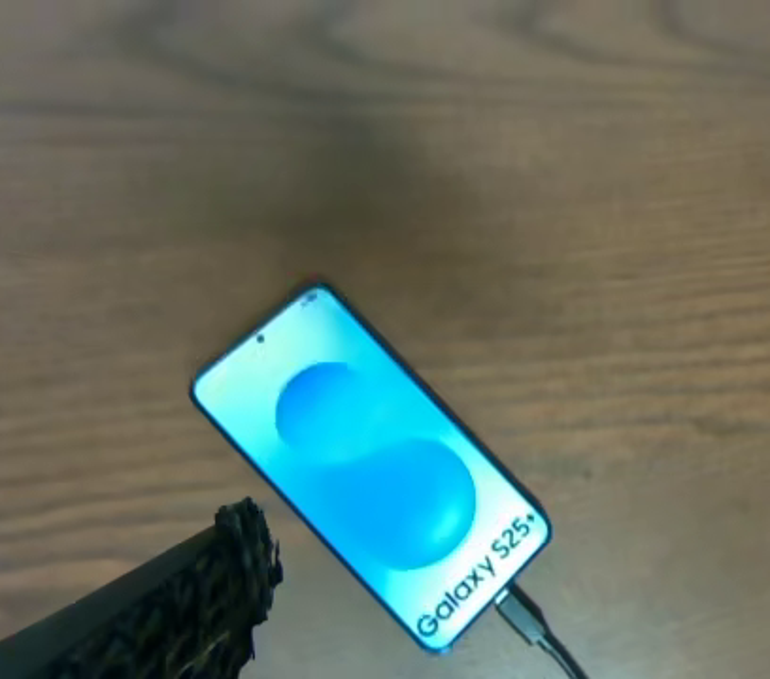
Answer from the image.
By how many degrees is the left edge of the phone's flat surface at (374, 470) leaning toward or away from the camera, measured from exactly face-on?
away by 3°
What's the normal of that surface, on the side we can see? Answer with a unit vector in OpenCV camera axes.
(-0.04, -0.22, -0.98)
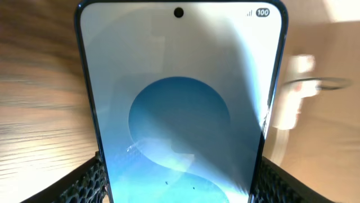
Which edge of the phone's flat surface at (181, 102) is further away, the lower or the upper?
lower
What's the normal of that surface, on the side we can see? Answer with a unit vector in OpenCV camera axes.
(-0.02, 0.34, -0.94)
